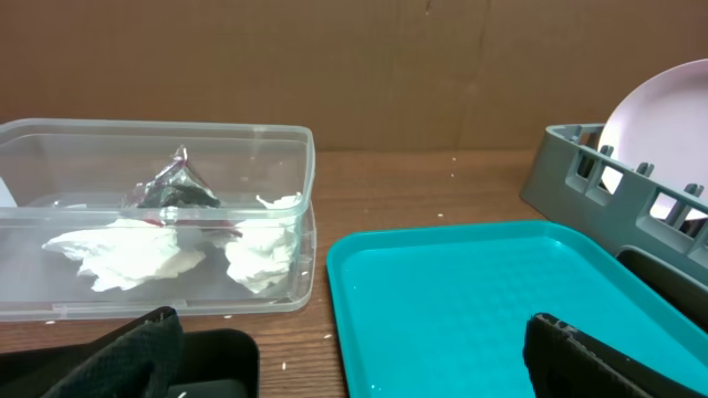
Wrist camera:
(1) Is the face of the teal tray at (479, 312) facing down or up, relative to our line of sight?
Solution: up
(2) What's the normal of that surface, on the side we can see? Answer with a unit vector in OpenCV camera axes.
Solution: x=0.06, y=-0.86, z=-0.51
